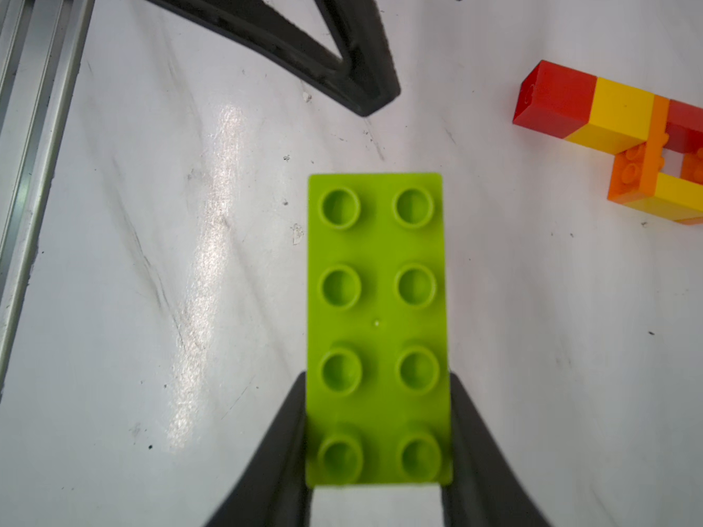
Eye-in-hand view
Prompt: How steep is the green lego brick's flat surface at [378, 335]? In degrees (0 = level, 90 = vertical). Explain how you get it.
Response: Normal (right, down, forward): x=-0.11, y=0.04, z=-0.99
Up: x=-0.07, y=-0.01, z=-1.00
Result: 4 degrees

